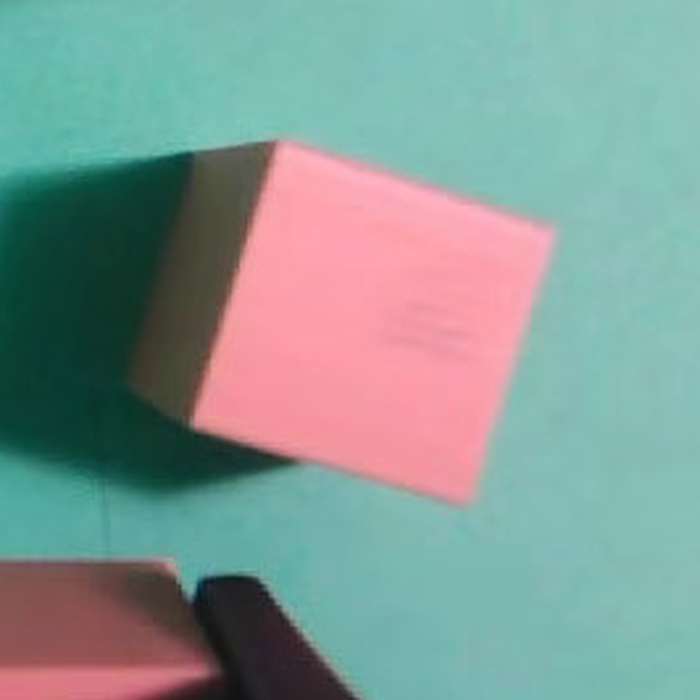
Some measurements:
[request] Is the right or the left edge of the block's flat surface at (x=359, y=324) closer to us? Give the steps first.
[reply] Normal (right, down, forward): [0.34, 0.10, -0.94]
Result: The left edge
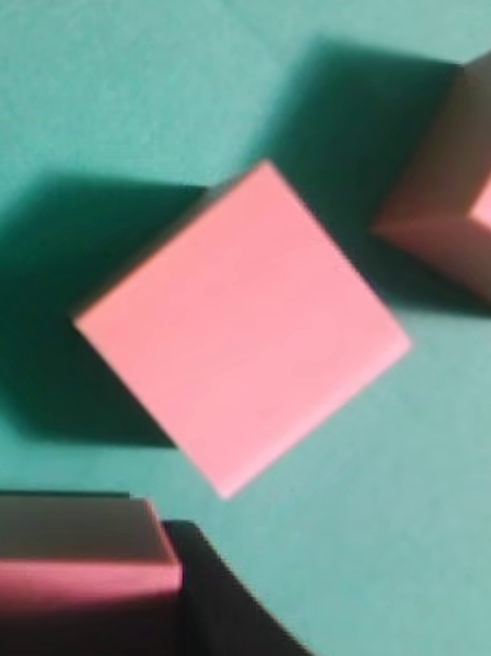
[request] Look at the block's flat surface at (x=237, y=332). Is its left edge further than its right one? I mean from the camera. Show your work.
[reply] Normal (right, down, forward): [0.23, 0.05, -0.97]
Result: No
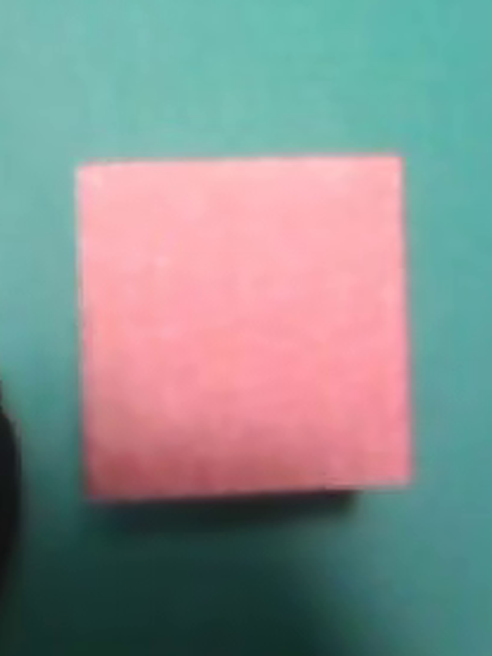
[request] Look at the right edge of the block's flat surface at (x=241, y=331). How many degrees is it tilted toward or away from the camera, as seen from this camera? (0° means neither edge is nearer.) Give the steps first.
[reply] Normal (right, down, forward): [0.01, 0.13, -0.99]
Result: 1 degree away from the camera
